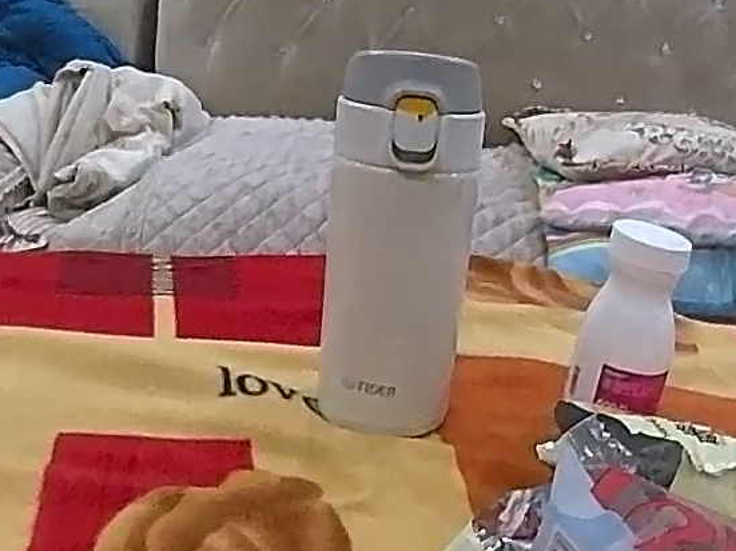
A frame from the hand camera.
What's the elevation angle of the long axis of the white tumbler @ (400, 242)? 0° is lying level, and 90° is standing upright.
87°
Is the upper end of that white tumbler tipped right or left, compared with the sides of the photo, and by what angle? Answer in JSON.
{"direction": "right", "degrees": 5}
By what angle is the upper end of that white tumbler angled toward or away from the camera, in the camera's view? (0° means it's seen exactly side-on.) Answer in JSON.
{"direction": "toward", "degrees": 21}
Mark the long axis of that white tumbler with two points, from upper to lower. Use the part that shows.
(413, 52) and (383, 434)
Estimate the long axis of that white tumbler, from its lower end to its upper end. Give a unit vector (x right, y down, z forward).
(0.07, -0.92, -0.38)
